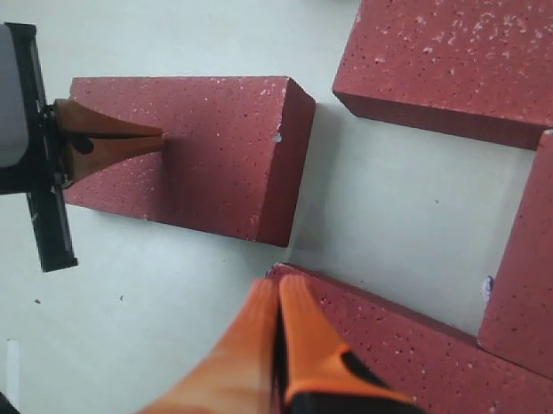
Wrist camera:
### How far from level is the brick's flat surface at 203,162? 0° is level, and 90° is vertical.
2 deg

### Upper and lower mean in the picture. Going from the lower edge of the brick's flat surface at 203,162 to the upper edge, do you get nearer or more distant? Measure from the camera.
more distant

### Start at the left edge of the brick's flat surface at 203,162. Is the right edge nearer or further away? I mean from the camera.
nearer

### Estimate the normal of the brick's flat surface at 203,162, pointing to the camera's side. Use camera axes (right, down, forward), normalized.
(-0.50, -0.13, -0.86)

